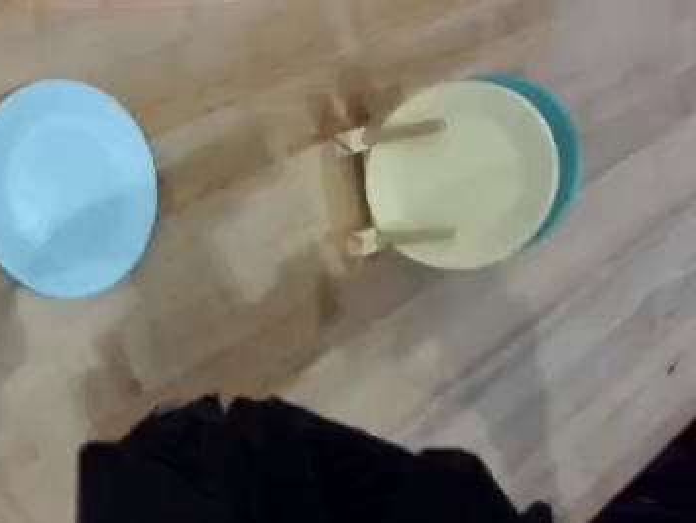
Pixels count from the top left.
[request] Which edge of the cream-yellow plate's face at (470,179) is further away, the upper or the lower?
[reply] lower
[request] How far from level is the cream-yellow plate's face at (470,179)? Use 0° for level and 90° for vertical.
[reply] 80°
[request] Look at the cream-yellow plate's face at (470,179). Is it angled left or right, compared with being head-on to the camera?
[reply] left
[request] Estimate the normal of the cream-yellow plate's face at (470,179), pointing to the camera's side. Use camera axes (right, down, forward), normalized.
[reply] (-0.50, 0.21, -0.84)
